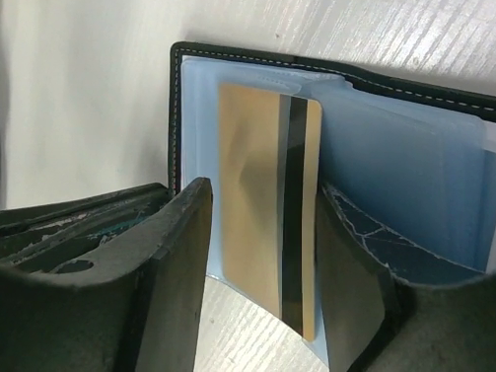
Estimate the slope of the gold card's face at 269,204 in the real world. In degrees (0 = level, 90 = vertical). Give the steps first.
Normal (right, down, forward): x=-0.68, y=0.28, z=-0.68
Up: x=-0.63, y=0.27, z=-0.72
Result: 4 degrees
